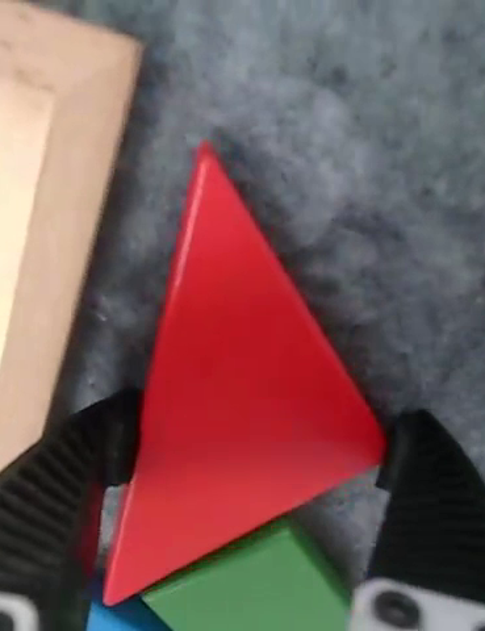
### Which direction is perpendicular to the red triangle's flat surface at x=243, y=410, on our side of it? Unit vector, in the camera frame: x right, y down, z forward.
(0.08, 0.42, -0.91)

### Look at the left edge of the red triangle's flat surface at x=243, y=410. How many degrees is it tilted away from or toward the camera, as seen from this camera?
6° toward.

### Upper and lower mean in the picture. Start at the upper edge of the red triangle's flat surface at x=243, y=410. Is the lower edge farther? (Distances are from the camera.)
Yes.

